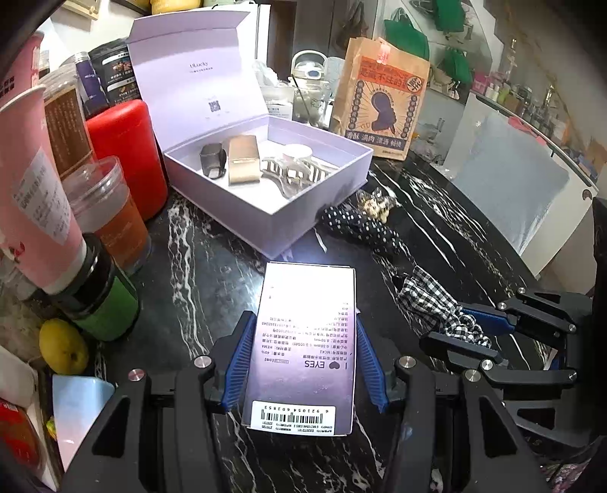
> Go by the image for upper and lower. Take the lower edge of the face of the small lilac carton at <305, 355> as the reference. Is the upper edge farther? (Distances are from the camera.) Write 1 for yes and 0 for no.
1
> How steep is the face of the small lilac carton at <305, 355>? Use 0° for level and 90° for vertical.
8°.
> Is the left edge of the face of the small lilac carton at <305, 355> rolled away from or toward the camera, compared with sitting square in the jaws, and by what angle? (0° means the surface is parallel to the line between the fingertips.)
Away from the camera by 1°.
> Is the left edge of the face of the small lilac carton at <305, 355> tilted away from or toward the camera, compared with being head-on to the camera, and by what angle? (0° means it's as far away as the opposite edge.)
Toward the camera by 1°.
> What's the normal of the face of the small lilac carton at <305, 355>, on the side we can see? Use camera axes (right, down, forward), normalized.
x=0.01, y=-0.59, z=-0.81
